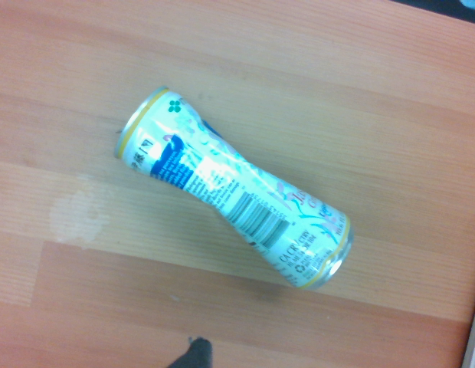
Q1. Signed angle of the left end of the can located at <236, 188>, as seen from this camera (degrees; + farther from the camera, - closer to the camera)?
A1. -4

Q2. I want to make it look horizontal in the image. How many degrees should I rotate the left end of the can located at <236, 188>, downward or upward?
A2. turn it down by 37°

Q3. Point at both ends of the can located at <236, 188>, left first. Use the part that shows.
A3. <134, 113> and <340, 265>

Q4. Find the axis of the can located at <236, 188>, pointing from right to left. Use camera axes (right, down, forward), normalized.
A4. [-0.80, -0.59, -0.07]

